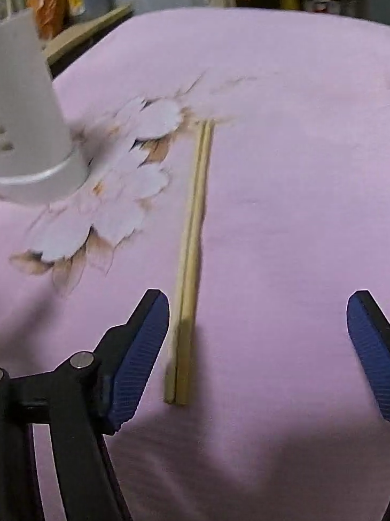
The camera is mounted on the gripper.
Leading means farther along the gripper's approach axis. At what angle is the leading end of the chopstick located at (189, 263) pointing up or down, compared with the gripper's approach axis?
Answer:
up by 33 degrees
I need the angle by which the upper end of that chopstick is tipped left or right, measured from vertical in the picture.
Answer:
right by 6 degrees
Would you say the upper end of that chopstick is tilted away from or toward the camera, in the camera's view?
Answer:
away from the camera
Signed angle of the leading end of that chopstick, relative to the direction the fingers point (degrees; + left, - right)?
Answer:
2
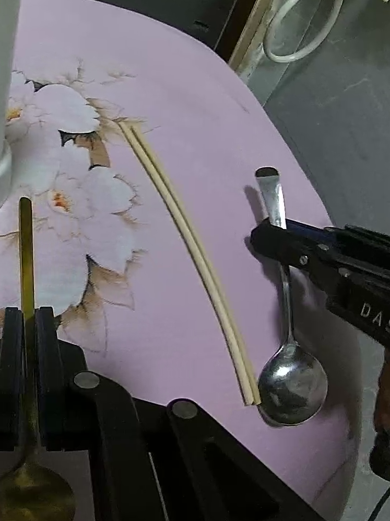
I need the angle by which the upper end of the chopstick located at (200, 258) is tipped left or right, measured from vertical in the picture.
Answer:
left by 25 degrees
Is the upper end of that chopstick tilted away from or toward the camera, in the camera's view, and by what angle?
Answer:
away from the camera by 18 degrees
